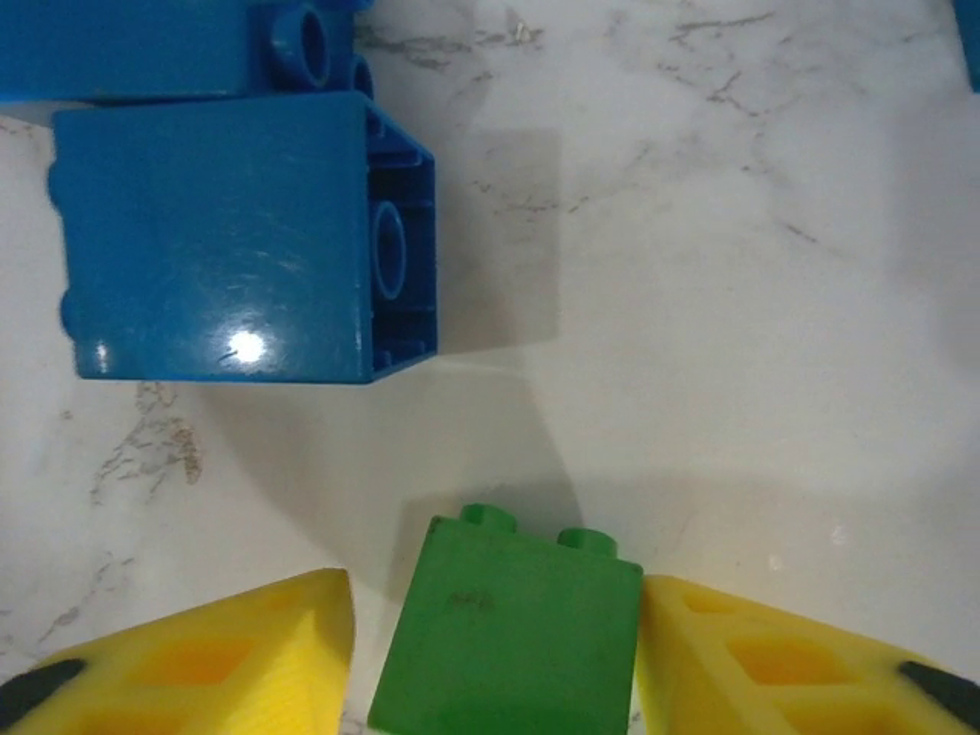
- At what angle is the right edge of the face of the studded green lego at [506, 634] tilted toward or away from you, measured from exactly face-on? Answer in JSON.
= {"direction": "none", "degrees": 0}
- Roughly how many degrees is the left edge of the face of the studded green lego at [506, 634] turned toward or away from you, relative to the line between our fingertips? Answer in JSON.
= {"direction": "away", "degrees": 1}
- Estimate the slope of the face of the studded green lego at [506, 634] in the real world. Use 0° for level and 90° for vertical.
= 34°
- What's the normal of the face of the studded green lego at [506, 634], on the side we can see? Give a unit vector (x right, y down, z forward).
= x=-0.03, y=-0.43, z=-0.90
